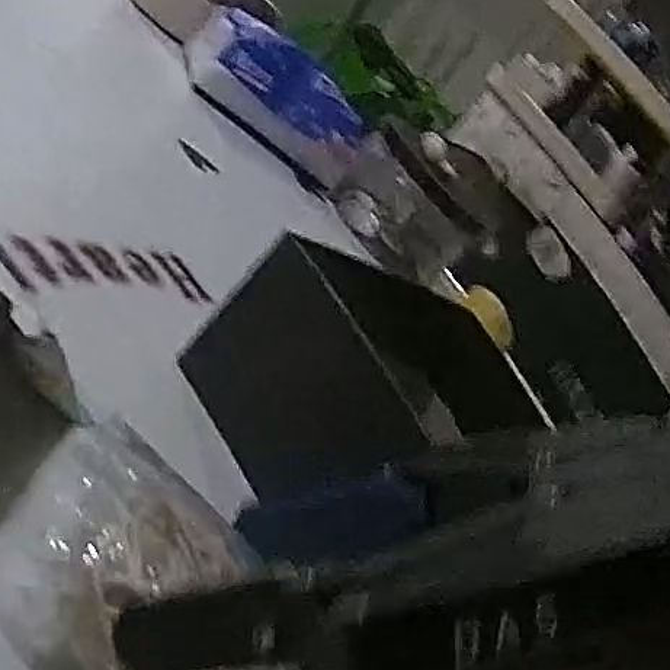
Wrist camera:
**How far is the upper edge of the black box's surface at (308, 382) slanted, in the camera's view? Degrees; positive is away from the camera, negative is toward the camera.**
3

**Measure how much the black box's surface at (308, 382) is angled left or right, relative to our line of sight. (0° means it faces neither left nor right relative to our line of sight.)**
Left by 29°.

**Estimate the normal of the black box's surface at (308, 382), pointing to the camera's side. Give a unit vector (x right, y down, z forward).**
(-0.45, -0.07, -0.89)

